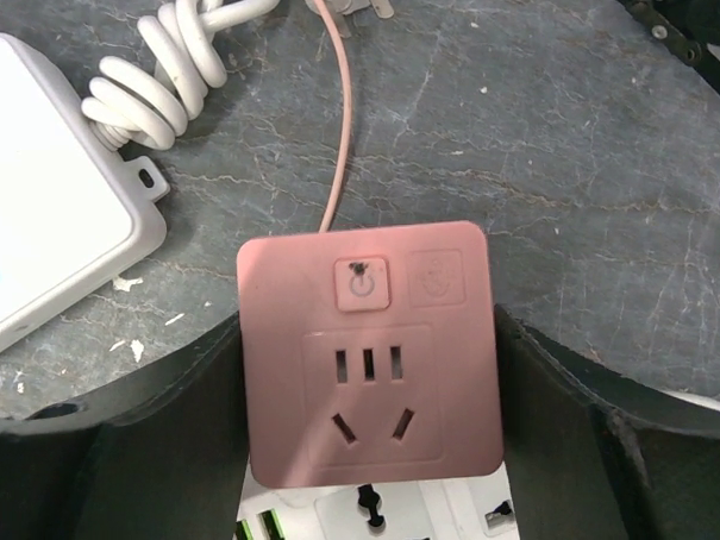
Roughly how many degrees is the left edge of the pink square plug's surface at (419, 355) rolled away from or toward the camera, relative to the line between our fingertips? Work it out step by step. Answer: Normal (right, down, forward): (-0.05, -0.07, -1.00)
Line between the fingertips: (1.00, 0.00, -0.04)
Result: Away by 1 deg
